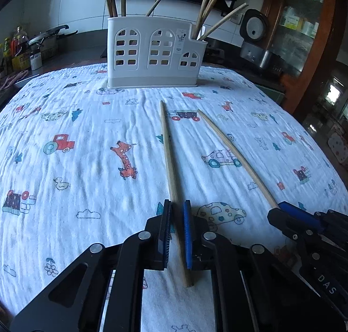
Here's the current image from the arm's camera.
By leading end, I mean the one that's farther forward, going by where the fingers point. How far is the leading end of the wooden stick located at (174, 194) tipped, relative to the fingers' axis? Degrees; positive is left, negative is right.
10

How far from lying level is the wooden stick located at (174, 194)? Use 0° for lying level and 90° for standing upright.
2°

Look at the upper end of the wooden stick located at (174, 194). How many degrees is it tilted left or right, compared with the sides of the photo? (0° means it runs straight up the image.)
8° left

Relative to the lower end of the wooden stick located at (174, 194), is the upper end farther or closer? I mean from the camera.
Farther

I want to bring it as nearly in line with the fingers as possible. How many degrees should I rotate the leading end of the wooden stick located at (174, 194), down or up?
Turn it 37° down

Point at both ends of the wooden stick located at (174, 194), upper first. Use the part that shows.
(161, 100) and (188, 287)

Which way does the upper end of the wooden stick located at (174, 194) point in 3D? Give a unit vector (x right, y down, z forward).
(-0.12, -0.79, 0.60)

